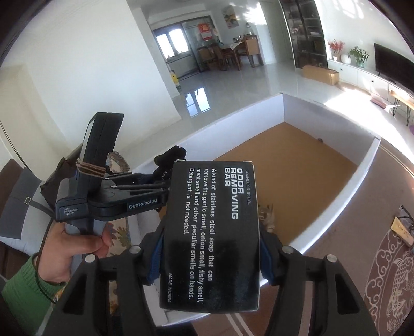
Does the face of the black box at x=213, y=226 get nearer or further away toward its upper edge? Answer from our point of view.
Further away

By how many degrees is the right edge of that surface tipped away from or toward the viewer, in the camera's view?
Away by 2 degrees

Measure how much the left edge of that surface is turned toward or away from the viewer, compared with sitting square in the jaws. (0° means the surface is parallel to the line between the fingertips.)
0 degrees

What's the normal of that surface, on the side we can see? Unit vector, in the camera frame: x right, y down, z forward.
[0.00, -0.50, -0.87]

